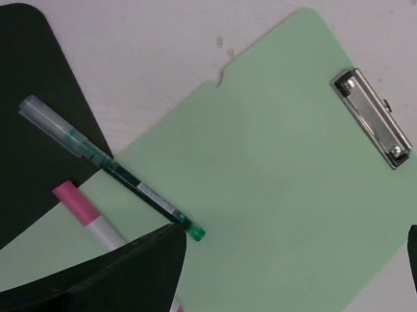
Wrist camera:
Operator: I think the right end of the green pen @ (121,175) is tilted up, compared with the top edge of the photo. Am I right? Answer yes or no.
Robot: No
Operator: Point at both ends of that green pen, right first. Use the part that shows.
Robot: (204,235) and (21,102)
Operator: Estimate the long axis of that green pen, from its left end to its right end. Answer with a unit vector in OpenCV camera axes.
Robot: (0.76, 0.64, 0.10)
